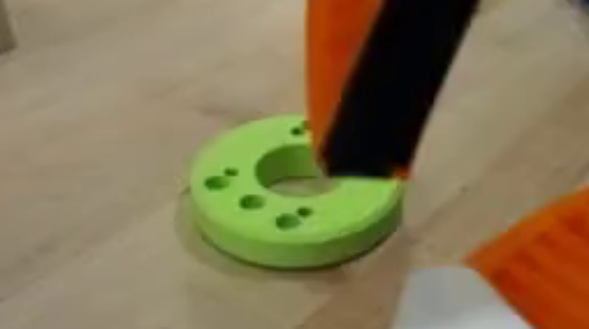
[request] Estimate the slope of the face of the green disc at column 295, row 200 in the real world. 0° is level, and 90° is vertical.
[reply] 1 deg
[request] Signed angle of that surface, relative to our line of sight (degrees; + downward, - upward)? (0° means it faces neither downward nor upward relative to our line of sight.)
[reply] -48
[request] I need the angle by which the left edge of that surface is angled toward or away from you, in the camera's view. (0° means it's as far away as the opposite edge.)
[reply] 3 deg away
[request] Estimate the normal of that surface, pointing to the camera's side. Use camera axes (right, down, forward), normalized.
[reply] [-0.03, -0.77, -0.64]
